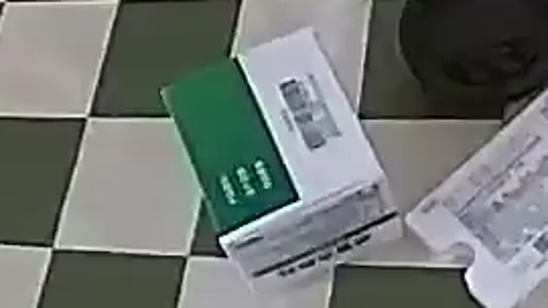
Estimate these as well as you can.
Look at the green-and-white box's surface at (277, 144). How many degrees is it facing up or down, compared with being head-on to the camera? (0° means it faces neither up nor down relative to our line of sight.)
24 degrees up.
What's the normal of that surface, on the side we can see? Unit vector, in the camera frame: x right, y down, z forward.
x=-0.16, y=-0.39, z=-0.91
